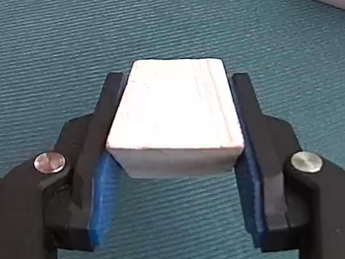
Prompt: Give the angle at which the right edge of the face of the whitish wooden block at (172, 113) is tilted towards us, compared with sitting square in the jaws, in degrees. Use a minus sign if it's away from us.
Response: 1

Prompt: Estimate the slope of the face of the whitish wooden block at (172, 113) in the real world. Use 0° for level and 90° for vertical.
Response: 27°.

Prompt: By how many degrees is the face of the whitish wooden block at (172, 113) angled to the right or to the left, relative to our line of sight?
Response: 1° left.

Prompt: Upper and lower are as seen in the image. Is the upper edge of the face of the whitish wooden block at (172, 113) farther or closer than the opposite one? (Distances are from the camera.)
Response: Farther.

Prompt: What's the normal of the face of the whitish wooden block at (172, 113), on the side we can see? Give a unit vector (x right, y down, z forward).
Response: (-0.01, -0.78, -0.63)

